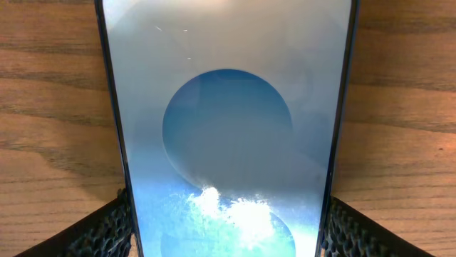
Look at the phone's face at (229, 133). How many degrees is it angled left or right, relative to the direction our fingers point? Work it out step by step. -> Normal (right, down, forward): x=0.02, y=0.28, z=-0.96
Fingers: x=0.01, y=-0.44, z=0.90
Result: right by 1°
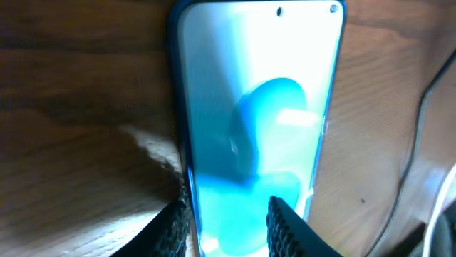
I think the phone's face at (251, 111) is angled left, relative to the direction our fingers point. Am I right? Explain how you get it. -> Normal (right, down, forward): x=0.49, y=0.40, z=-0.78
Fingers: x=0.01, y=-0.44, z=0.90
Result: no
